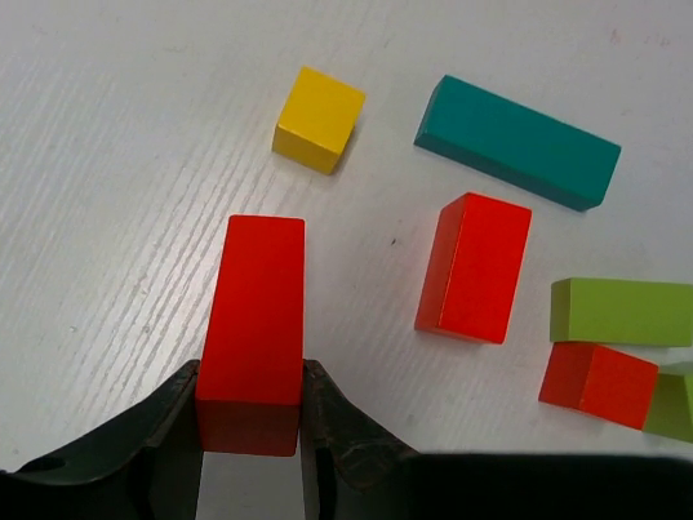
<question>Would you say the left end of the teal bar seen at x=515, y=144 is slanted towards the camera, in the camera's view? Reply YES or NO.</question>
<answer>YES</answer>
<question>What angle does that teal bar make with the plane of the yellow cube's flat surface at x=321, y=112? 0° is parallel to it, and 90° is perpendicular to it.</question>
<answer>1 degree</answer>
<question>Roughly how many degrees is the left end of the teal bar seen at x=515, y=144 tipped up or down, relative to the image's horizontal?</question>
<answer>Up by 24 degrees</answer>
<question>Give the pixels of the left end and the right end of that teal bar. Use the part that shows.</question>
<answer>x=427, y=105 and x=611, y=188</answer>
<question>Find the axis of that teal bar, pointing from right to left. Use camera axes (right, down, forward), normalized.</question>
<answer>(-0.91, -0.40, -0.14)</answer>
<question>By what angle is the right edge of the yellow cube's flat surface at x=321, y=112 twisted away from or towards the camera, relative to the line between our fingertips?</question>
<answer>Away from the camera by 3 degrees</answer>
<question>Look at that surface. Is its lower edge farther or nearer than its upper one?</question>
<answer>Nearer</answer>
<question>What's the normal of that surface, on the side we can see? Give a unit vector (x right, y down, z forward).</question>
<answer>(0.19, -0.13, -0.97)</answer>
